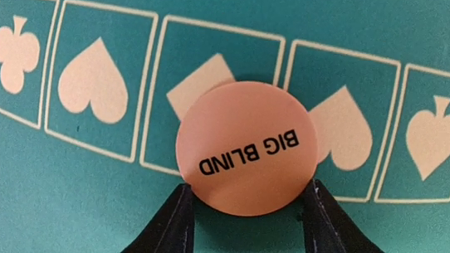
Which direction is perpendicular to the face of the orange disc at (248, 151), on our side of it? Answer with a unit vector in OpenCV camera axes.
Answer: x=-0.13, y=0.21, z=-0.97
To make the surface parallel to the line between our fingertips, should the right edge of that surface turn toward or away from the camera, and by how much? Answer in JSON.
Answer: {"turn": "away", "degrees": 3}
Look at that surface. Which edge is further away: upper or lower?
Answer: the lower edge
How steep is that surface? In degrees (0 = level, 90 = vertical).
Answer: 3°
